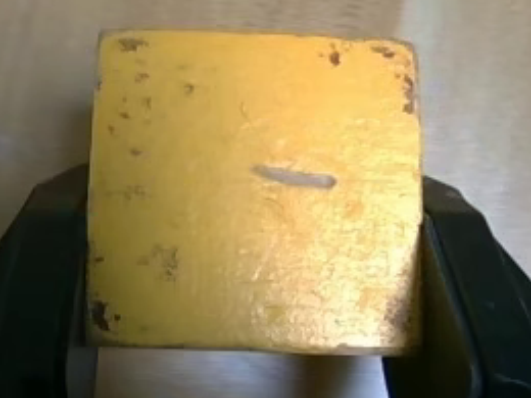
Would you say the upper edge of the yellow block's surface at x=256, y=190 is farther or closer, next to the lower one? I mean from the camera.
Farther.

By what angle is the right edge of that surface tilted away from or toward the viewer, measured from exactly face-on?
Away by 7 degrees.

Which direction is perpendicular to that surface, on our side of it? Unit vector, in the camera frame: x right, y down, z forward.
(0.13, -0.17, -0.98)

